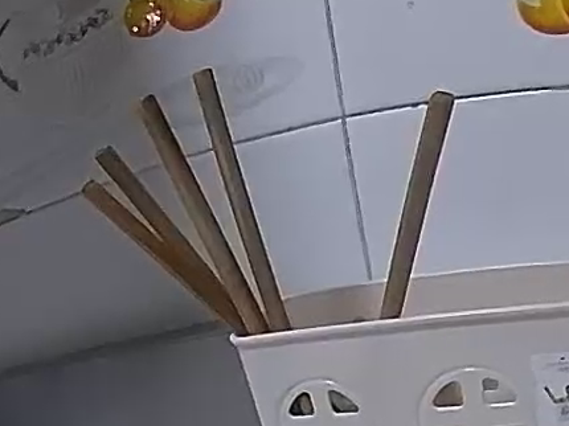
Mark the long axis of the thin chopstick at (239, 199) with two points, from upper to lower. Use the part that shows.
(201, 68) and (280, 330)
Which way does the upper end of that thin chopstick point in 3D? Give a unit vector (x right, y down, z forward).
(-0.28, -0.93, -0.23)
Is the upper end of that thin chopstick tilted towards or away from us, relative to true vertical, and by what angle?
8 deg towards
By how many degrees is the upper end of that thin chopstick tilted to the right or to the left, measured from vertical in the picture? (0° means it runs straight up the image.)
17 deg left
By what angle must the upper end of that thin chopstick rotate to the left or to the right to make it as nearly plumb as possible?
Turn it 4 deg right
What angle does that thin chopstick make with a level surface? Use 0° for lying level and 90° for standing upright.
81 deg
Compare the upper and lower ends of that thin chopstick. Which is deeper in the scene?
Lower
